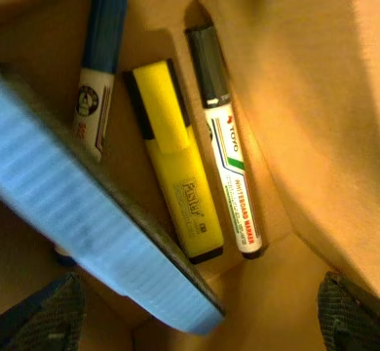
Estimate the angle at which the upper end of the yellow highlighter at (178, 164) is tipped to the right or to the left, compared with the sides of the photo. 17° to the left.
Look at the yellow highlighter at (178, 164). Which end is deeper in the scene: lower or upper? The lower end.
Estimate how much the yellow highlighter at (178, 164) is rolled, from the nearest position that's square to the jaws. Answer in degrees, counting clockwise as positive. -15
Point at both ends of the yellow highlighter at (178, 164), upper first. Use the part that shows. (147, 65) and (208, 259)
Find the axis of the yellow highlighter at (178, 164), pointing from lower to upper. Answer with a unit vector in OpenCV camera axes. [-0.26, -0.87, -0.41]
